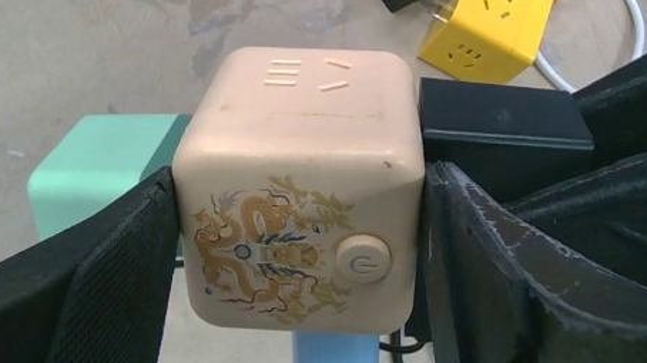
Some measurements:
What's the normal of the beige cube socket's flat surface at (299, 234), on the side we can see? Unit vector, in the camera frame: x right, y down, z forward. [-0.05, 0.53, -0.85]
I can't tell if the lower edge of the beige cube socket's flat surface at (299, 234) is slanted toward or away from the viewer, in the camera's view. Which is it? Away from the viewer
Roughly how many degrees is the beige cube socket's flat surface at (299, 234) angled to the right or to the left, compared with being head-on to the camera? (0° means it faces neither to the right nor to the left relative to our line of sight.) To the left by 6°
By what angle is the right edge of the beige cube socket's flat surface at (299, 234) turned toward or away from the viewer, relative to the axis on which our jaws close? Toward the viewer by 2°
